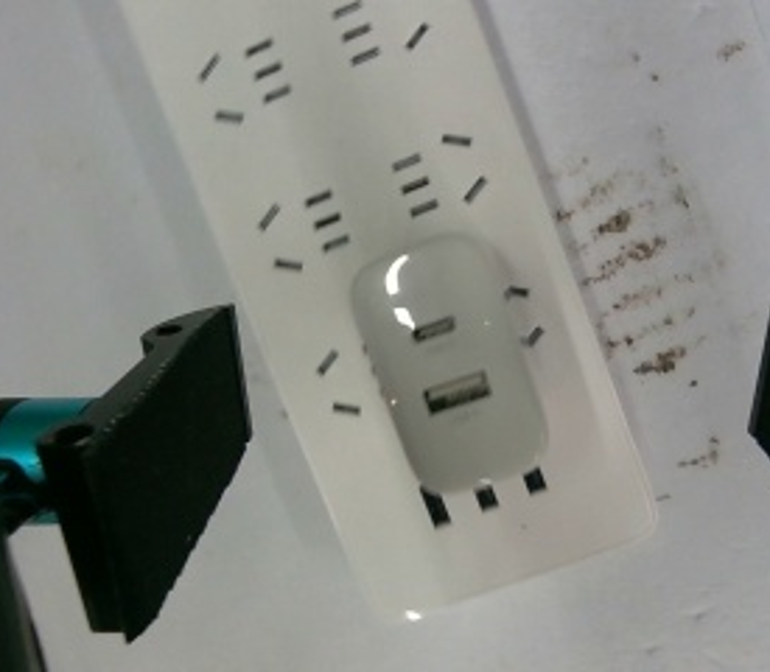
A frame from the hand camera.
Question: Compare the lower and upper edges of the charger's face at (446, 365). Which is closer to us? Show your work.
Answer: Normal (right, down, forward): x=-0.14, y=0.11, z=-0.98
Result: Upper

